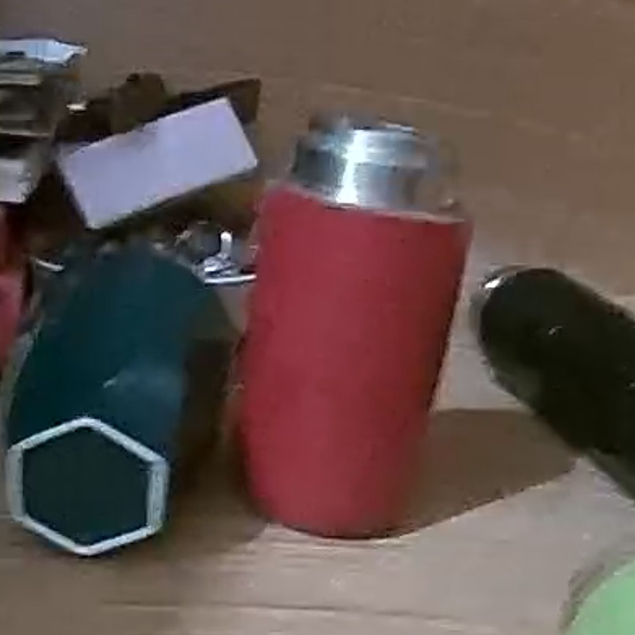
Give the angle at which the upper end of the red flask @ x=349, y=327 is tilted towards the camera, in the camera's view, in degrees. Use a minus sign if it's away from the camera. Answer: 16
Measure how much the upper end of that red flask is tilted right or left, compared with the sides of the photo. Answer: 8° right
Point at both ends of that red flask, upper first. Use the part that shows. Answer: x=376, y=119 and x=319, y=537
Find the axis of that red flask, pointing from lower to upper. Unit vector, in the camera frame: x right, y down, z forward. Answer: [0.12, -0.96, -0.25]
